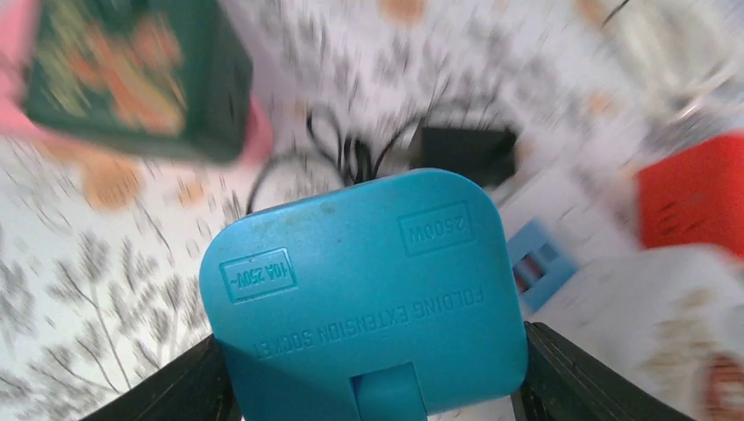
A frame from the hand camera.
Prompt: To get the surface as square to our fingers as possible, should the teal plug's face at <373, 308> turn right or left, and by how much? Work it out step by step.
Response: Normal (right, down, forward): x=0.00, y=0.05, z=-1.00
Fingers: x=0.03, y=-0.42, z=0.91
Result: turn it 3 degrees left

